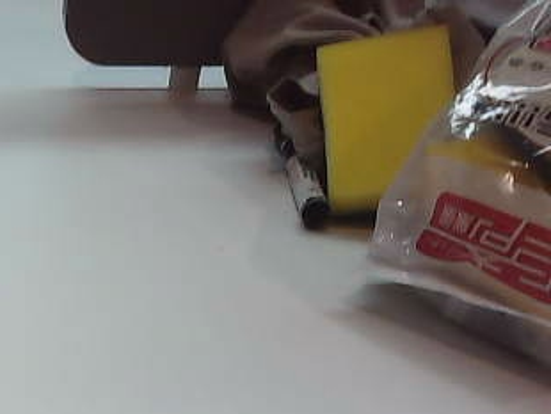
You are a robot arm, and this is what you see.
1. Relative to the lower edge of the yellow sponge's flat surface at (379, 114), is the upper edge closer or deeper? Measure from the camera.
Deeper.
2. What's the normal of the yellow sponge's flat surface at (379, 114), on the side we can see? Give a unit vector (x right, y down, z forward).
x=-0.05, y=-0.40, z=-0.91
